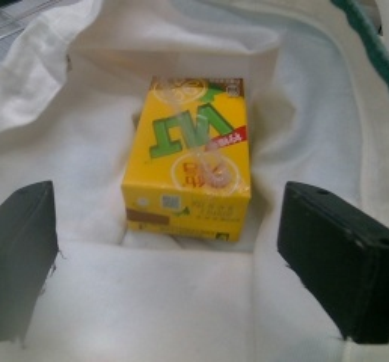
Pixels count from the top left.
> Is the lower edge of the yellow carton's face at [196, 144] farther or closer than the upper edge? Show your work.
Normal (right, down, forward): [0.06, -0.65, -0.76]
Result: closer
